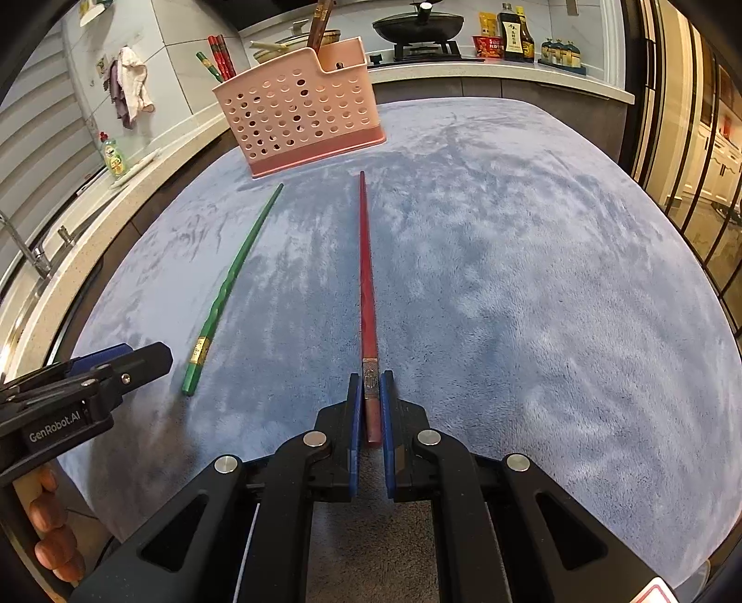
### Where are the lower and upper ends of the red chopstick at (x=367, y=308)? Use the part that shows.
(x=374, y=446) and (x=362, y=171)

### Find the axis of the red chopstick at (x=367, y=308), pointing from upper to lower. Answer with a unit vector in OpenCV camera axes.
(0.04, 0.74, -0.67)

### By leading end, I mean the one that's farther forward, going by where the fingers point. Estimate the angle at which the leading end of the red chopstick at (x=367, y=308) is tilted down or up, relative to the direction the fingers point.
Up by 35°

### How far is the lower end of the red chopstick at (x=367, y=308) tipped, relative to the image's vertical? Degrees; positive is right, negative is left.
2

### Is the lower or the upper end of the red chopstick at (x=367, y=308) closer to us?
Lower

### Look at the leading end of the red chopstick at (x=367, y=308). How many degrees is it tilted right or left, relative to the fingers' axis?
Left by 3°

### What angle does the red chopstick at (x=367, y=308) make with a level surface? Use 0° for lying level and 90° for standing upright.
2°

